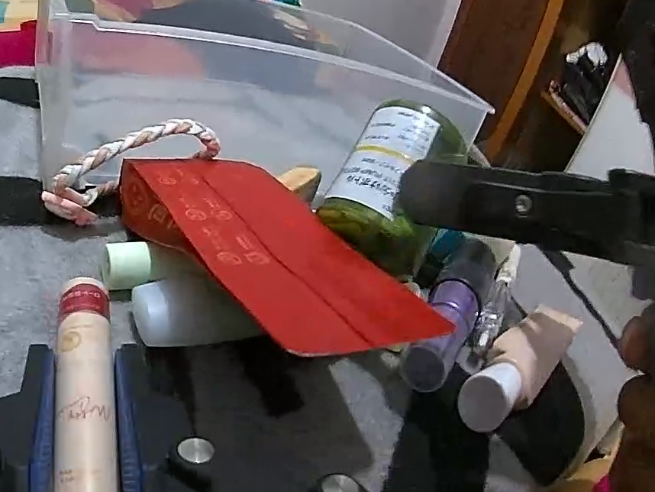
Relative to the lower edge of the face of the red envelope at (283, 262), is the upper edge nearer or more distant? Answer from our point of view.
more distant

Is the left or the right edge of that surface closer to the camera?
left

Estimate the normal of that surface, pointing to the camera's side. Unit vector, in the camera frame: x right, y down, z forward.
(0.28, -0.86, -0.42)

